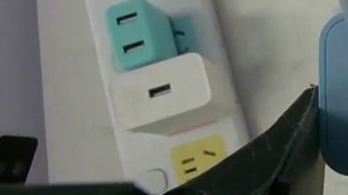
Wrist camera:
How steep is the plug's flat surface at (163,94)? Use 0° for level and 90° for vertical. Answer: 39 deg
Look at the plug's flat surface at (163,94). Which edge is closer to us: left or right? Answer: The right edge
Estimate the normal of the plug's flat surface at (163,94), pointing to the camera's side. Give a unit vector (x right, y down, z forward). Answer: x=-0.40, y=0.04, z=-0.91
